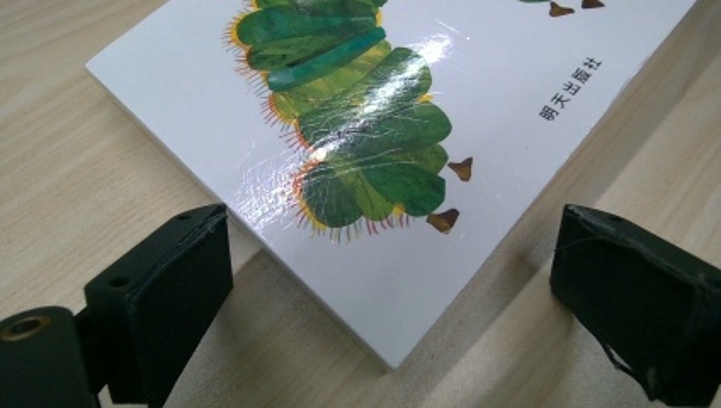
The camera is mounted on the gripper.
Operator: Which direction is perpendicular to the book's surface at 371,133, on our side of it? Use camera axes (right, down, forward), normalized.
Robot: x=-0.03, y=-0.36, z=-0.93
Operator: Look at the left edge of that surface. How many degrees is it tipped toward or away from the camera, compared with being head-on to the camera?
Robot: 0 degrees
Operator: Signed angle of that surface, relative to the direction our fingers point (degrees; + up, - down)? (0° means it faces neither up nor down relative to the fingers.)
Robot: 39
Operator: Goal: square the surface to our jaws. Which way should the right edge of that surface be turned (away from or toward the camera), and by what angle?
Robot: turn it 2 degrees away from the camera
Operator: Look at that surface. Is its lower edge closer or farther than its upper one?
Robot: closer
